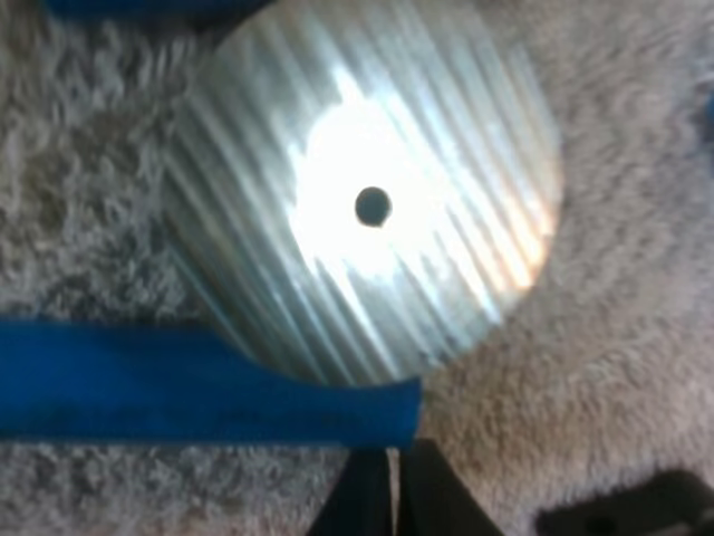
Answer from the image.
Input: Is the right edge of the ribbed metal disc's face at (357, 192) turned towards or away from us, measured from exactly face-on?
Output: Away from us.
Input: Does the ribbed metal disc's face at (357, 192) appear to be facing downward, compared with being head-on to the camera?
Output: Yes.
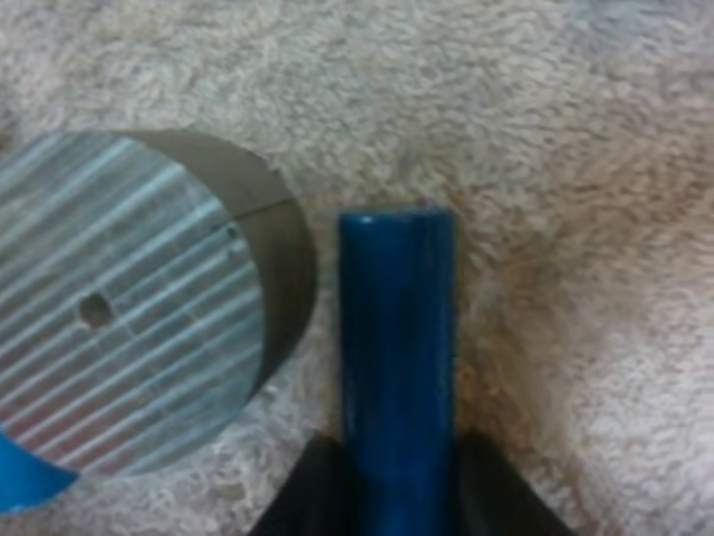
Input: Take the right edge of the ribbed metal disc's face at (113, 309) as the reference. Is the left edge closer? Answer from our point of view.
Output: No.
